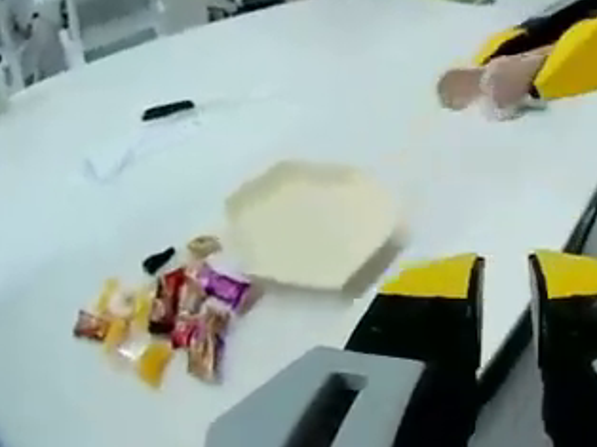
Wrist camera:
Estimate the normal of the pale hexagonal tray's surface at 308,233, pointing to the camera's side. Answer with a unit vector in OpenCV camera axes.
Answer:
x=-0.17, y=-0.70, z=-0.69
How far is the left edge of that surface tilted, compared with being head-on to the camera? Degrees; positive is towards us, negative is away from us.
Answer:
-13
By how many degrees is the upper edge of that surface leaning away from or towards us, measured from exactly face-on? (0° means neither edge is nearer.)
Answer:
44° away from us
